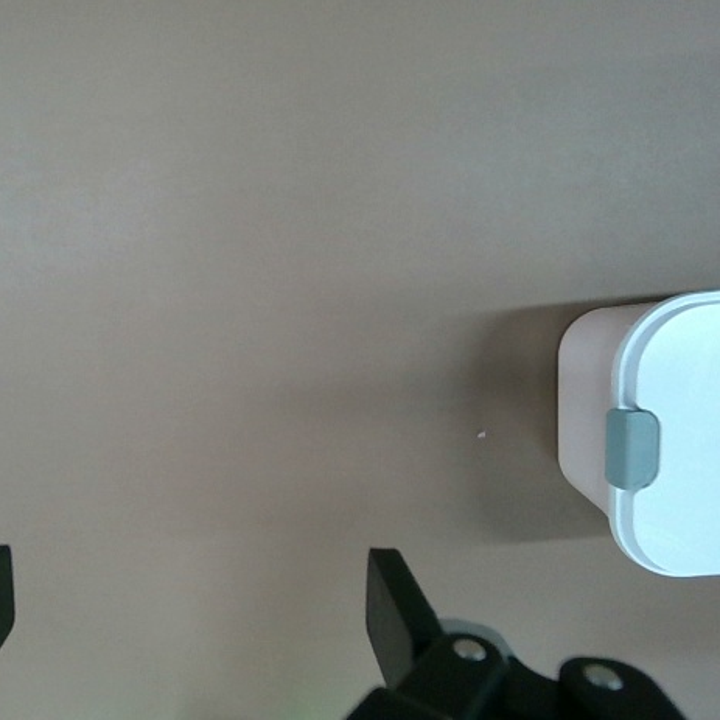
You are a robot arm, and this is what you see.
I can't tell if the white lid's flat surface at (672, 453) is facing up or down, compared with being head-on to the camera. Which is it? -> down
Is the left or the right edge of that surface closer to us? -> the left edge
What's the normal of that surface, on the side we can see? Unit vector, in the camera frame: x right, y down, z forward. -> [0.30, 0.13, -0.94]
